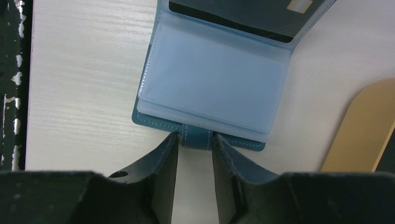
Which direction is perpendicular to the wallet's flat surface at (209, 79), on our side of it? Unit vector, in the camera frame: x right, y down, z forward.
(0.10, 0.01, -0.99)
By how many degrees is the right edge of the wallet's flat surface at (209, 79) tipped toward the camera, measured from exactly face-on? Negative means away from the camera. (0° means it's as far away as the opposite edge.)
-10
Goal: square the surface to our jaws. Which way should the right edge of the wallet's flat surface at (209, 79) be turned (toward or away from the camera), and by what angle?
Turn it 6° toward the camera.
